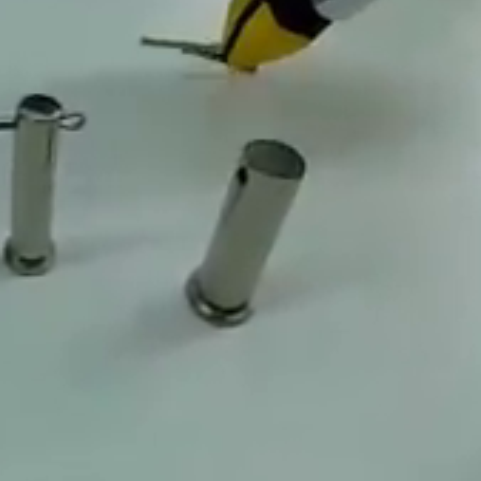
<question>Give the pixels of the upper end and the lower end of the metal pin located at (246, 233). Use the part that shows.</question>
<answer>(282, 144) and (210, 321)</answer>
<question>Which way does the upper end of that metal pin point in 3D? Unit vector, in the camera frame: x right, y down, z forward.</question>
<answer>x=0.27, y=-0.68, z=-0.68</answer>
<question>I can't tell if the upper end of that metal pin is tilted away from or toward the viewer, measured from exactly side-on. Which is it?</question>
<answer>toward</answer>
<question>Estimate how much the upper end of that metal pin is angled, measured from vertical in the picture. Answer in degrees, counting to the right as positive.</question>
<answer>22</answer>
